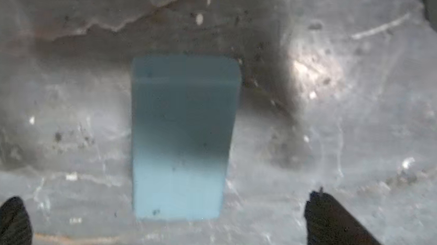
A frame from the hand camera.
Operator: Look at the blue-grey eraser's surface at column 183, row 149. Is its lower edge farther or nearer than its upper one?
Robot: Farther
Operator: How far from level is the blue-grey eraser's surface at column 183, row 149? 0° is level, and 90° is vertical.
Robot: 2 deg
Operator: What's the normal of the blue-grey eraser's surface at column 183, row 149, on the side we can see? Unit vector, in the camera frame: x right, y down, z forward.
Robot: [0.09, 0.68, -0.72]
